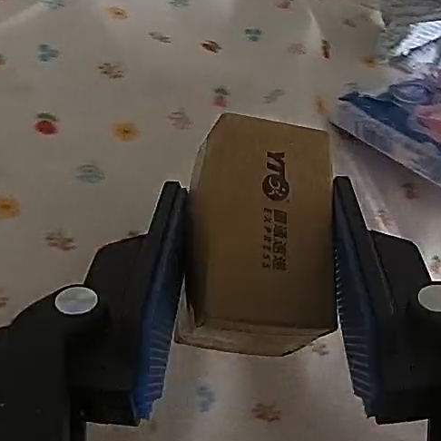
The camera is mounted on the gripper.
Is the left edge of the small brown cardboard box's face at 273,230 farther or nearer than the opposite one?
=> nearer
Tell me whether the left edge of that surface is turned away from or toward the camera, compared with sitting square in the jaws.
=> toward
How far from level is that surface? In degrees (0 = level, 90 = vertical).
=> 12°
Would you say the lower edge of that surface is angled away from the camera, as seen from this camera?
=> no
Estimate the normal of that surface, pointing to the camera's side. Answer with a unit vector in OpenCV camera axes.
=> x=0.17, y=-0.33, z=-0.93
